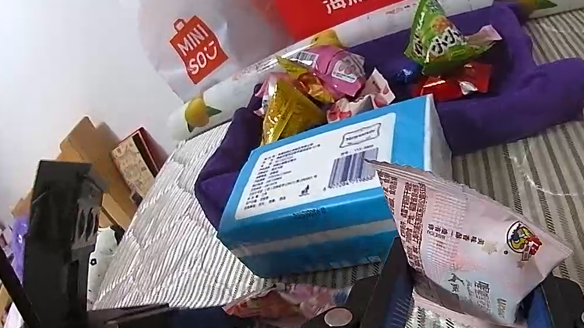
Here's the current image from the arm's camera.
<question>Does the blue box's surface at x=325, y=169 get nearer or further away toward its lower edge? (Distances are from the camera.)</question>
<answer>Nearer</answer>
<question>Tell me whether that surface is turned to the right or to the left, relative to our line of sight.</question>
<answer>To the left</answer>
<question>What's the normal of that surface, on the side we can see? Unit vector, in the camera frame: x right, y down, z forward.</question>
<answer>[-0.54, -0.68, -0.50]</answer>
